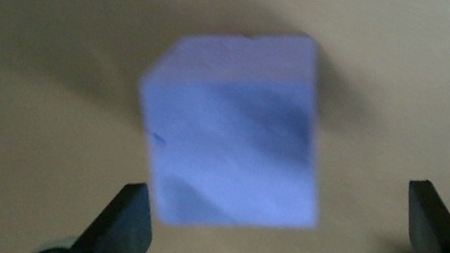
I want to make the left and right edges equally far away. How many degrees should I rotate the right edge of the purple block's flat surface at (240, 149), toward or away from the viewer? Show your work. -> Normal (right, down, forward): x=-0.17, y=0.43, z=-0.89
Result: Turn it away from the viewer by 9 deg.
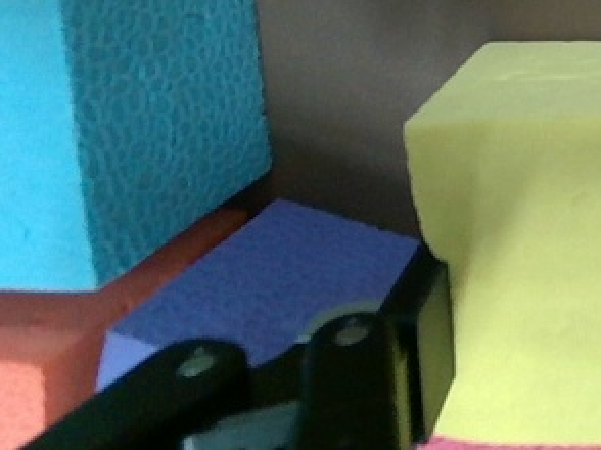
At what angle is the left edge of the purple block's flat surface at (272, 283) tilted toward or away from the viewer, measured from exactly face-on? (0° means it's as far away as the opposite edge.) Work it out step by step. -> Normal (right, down, forward): x=0.07, y=-0.88, z=-0.47
Result: Toward the viewer by 6 deg.
